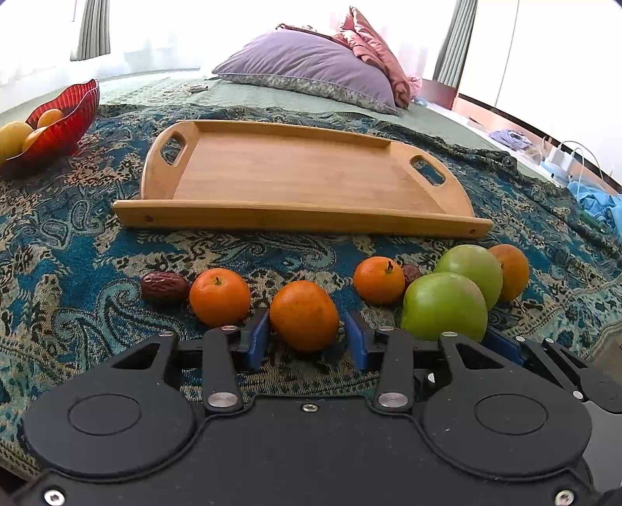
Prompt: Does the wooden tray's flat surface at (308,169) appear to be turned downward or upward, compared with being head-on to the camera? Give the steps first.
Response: Normal (right, down, forward): [0.17, -0.76, -0.63]
Result: upward

